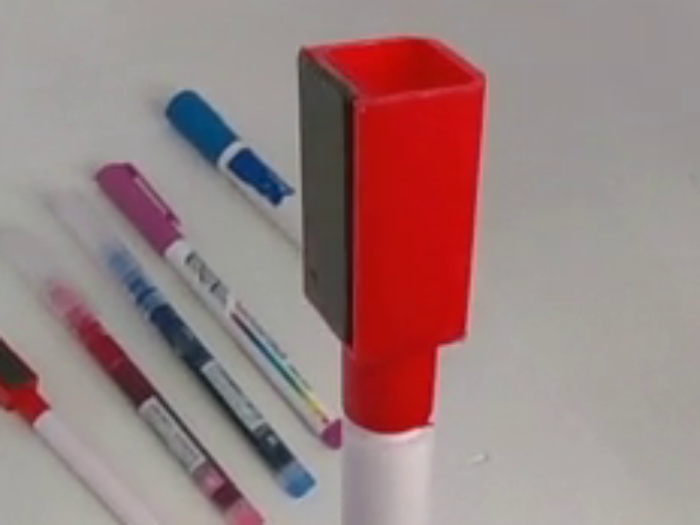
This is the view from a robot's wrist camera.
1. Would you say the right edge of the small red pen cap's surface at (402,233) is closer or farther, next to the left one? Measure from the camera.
farther
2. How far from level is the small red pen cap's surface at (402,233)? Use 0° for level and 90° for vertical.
63 degrees
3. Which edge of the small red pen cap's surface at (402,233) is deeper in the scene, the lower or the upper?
the lower edge
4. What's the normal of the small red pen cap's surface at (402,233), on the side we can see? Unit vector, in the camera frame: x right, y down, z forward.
(0.37, 0.44, -0.82)
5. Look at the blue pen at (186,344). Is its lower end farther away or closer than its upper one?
closer
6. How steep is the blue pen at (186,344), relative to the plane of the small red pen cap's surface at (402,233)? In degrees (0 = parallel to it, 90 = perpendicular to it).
56 degrees
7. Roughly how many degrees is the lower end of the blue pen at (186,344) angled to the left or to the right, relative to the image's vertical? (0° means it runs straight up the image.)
39 degrees to the right
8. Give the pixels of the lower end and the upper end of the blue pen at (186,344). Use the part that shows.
(308,493) and (56,186)
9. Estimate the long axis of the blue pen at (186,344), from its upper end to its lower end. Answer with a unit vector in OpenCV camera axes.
(0.62, 0.70, -0.36)
